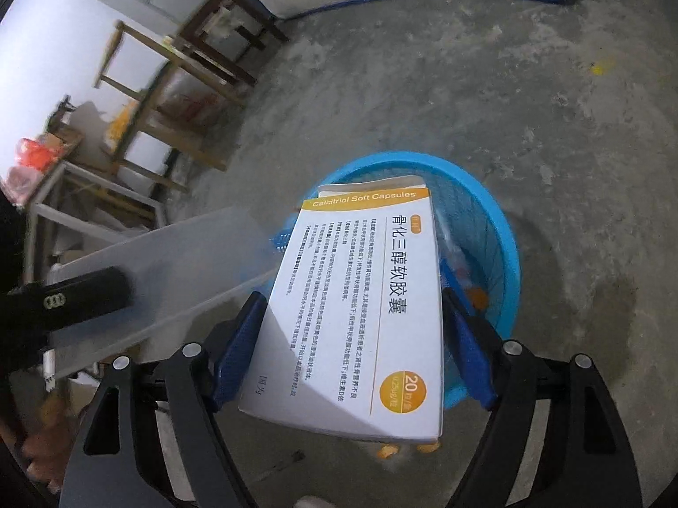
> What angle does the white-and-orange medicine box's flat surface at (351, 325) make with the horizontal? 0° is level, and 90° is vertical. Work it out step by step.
Normal (right, down, forward): (-0.24, -0.60, -0.76)
Up: (-0.57, -0.22, -0.79)
Result: 29°
